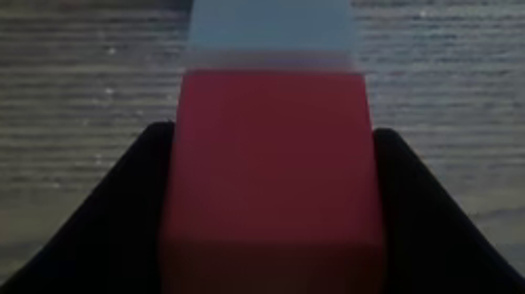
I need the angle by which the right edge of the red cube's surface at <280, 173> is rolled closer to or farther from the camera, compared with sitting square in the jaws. 4 degrees farther
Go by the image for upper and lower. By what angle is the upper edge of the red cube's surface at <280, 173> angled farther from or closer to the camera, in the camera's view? 35 degrees farther
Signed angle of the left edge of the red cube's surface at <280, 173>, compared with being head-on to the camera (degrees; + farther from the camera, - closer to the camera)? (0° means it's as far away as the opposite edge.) -4
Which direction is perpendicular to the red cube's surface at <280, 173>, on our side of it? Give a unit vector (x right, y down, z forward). [0.04, -0.60, -0.80]
